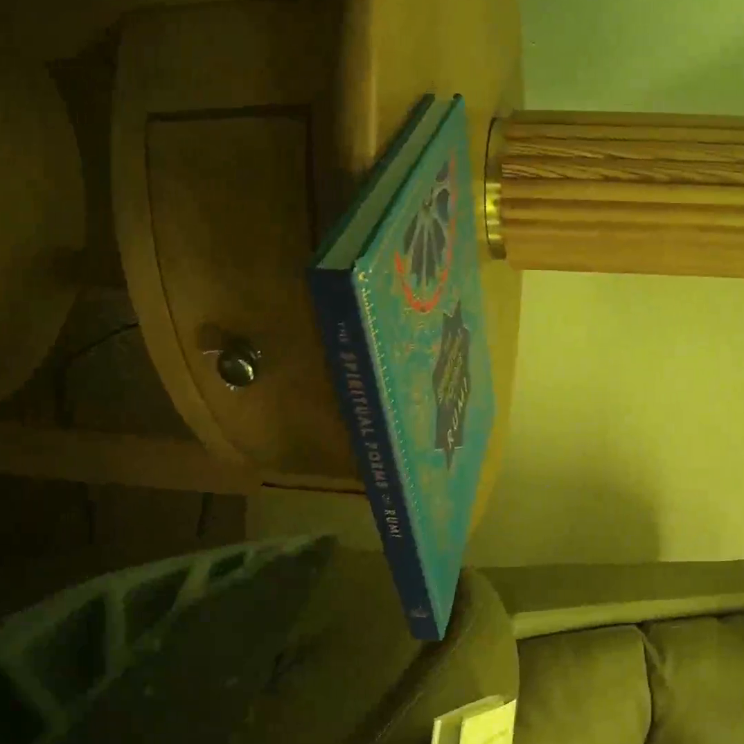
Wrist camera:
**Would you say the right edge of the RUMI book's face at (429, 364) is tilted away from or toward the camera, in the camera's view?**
Away.

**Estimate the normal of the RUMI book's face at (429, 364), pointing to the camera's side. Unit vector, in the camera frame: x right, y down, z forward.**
[0.94, 0.04, -0.34]

